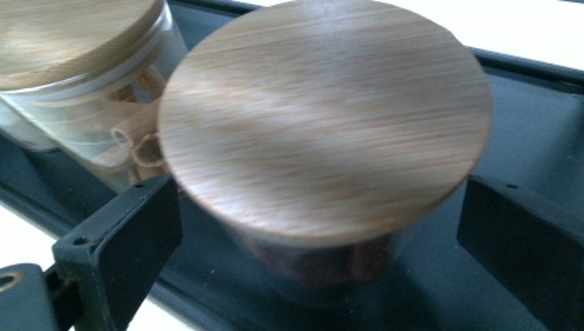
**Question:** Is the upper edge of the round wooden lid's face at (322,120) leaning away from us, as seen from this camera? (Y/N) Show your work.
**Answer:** Normal (right, down, forward): x=-0.09, y=-0.54, z=-0.83
Result: Y

